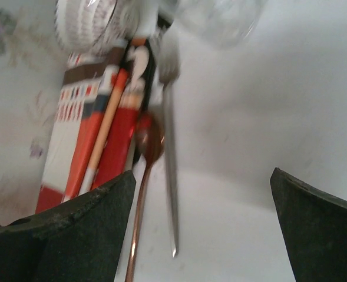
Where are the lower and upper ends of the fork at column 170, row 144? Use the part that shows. column 174, row 257 and column 165, row 33
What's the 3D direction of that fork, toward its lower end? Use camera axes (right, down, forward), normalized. (0.04, 0.98, -0.17)
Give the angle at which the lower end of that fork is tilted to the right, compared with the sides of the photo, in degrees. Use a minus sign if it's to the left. 2
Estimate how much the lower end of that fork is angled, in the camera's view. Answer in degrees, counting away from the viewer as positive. -11
